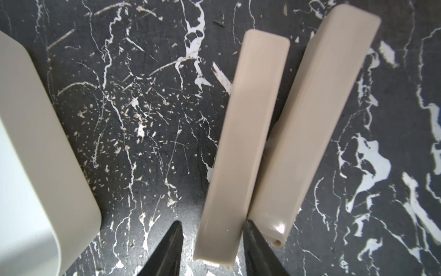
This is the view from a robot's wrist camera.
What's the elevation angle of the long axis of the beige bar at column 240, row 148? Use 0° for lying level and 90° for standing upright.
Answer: 1 degree
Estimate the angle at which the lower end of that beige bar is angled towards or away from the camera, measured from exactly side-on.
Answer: 5 degrees away from the camera
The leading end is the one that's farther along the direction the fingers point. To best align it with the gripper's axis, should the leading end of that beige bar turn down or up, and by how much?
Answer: turn it 66 degrees down
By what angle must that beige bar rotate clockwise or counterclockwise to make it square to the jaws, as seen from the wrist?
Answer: turn it 15 degrees counterclockwise
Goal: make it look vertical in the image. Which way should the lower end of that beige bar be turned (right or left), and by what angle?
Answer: turn it 13 degrees right
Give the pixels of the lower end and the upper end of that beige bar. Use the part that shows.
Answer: column 212, row 266 and column 267, row 31
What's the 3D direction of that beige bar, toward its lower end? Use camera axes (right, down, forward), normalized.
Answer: [-0.24, 0.97, 0.03]
